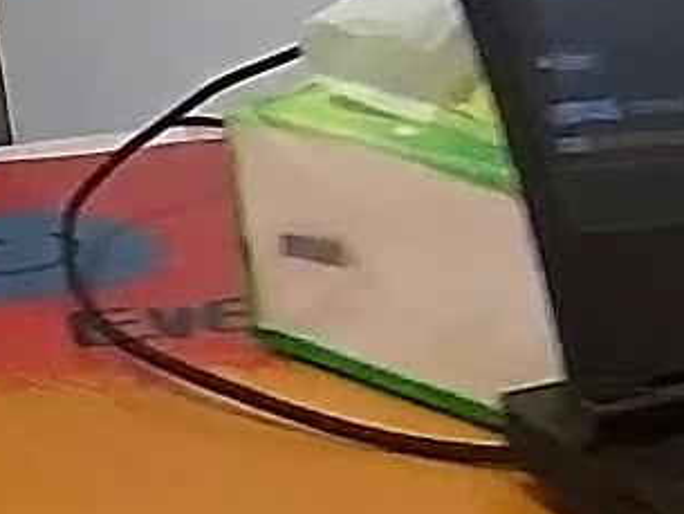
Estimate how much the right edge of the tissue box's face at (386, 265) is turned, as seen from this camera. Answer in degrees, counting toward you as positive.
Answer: 33
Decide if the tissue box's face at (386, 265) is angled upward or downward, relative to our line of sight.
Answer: down
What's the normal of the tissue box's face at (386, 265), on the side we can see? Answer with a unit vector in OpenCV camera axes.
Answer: [-0.55, 0.22, -0.80]
